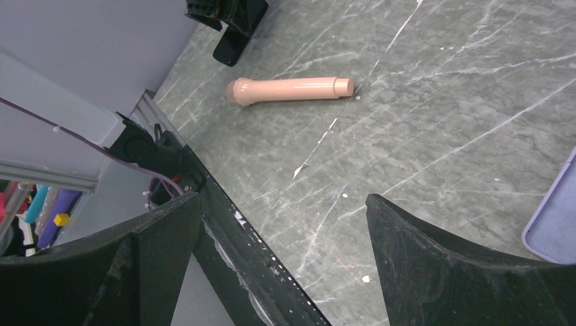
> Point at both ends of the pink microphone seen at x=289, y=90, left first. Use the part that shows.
x=226, y=93 and x=353, y=87
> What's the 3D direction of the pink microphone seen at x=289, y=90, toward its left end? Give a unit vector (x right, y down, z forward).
[-0.84, -0.09, 0.54]
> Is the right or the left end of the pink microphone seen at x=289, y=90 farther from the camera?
The left end
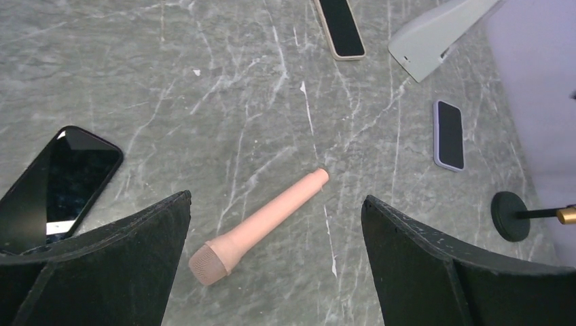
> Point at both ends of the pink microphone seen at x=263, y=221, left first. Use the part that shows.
x=195, y=276 and x=325, y=171
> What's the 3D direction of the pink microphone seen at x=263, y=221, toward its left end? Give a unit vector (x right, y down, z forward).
[-0.68, 0.48, -0.55]
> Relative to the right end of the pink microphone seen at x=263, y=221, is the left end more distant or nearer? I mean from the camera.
Nearer
